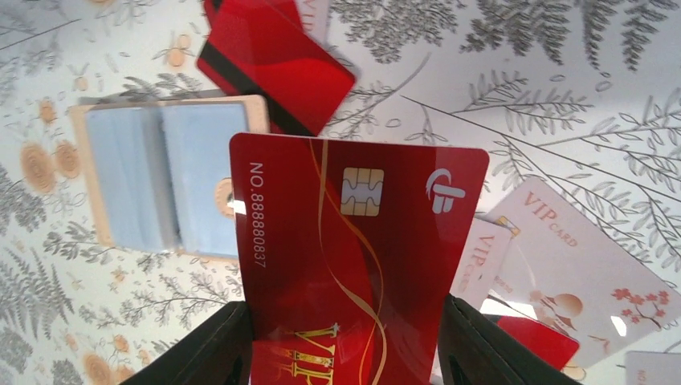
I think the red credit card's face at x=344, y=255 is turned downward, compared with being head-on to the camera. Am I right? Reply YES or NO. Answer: YES
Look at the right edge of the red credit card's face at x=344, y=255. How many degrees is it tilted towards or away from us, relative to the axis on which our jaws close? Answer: Away by 1 degree.
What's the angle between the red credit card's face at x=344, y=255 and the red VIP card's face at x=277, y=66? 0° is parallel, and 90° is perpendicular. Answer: 22 degrees.
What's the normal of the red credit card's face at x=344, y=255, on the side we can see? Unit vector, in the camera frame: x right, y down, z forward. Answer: [-0.01, 0.39, -0.92]
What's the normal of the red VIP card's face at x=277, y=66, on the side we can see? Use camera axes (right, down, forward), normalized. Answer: [-0.35, 0.22, -0.91]
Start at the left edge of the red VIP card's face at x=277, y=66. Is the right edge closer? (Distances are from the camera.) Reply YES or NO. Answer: YES
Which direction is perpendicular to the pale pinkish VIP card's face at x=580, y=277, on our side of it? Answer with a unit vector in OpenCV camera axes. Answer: [-0.36, 0.24, -0.90]
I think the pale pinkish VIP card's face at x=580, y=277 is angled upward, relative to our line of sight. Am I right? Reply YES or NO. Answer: NO
